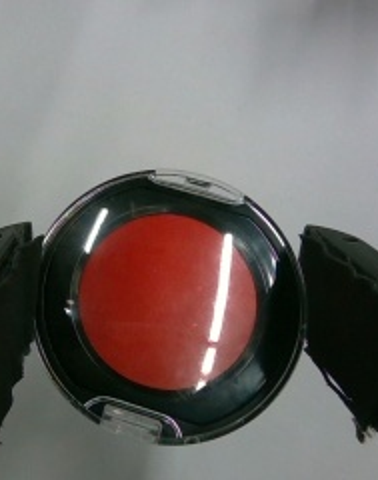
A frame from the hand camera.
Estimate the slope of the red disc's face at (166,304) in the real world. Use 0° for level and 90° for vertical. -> 3 deg.
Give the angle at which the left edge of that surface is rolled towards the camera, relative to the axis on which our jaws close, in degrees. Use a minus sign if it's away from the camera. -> 2
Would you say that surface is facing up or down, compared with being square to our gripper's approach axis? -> Up.
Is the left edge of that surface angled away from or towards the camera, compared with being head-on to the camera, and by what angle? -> Towards the camera by 7 deg.
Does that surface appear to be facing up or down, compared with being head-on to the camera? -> Up.
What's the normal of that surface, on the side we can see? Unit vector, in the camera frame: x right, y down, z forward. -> (0.16, -0.41, -0.90)
